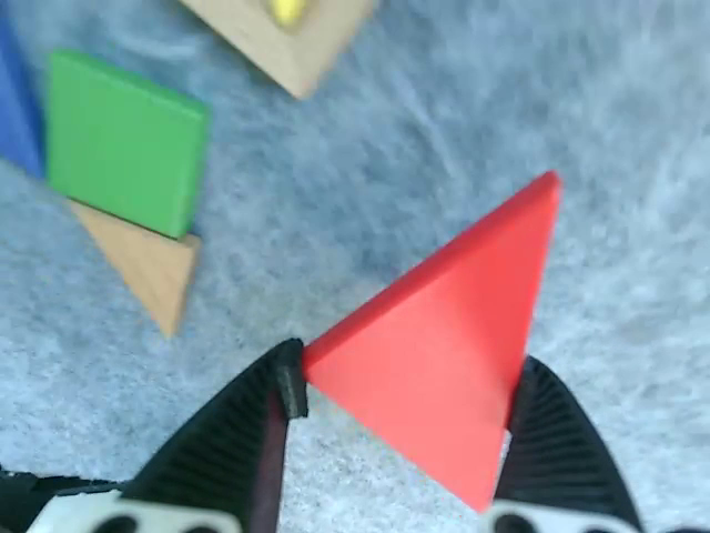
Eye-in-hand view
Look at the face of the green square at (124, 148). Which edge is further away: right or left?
Left
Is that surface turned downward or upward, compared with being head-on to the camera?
Down
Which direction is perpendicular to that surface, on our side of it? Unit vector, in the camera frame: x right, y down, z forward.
(-0.12, 0.49, -0.86)
